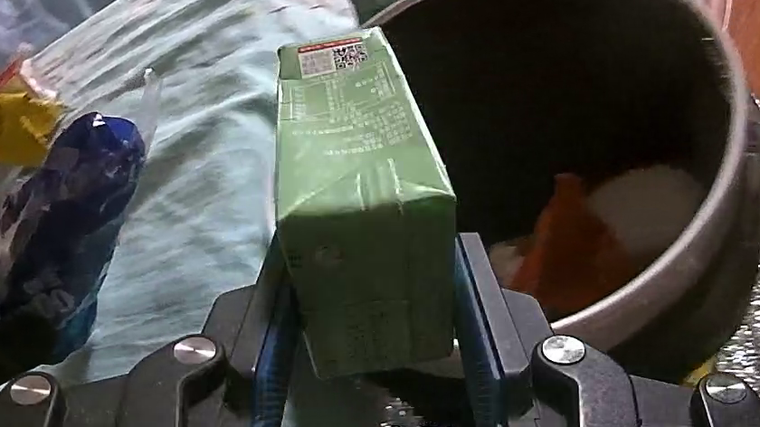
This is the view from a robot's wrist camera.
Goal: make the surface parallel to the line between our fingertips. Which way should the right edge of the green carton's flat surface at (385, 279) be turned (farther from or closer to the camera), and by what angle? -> turn it closer to the camera by 7°
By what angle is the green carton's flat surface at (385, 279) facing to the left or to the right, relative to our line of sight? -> right by 11°
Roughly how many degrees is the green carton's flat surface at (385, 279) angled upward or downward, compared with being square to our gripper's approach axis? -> down by 13°
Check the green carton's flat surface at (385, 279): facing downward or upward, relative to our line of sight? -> down
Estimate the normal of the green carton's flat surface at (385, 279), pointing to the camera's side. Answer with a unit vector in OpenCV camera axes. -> x=0.13, y=0.63, z=-0.77
